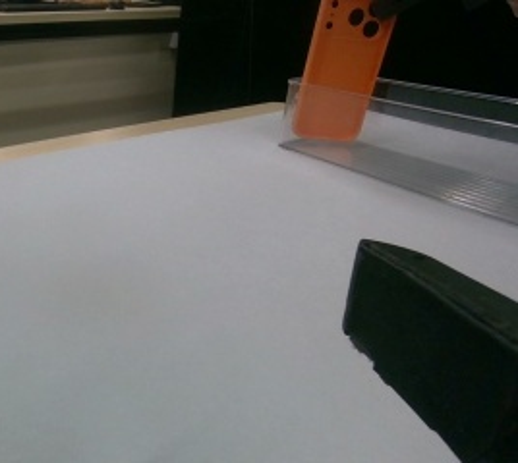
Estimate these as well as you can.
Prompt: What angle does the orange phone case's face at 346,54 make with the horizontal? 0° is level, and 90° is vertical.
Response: 83 degrees

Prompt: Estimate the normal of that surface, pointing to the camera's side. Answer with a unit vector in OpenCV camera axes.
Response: [0.03, 0.38, -0.92]

